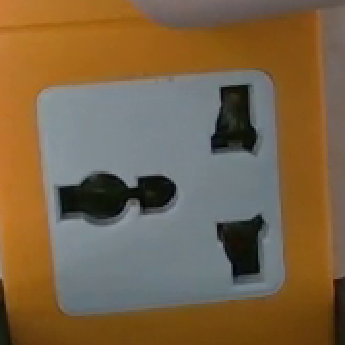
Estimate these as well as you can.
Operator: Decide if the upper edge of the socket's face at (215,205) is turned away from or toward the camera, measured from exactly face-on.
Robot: Toward.
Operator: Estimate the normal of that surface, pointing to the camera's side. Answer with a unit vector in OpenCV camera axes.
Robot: [0.07, 0.19, -0.98]
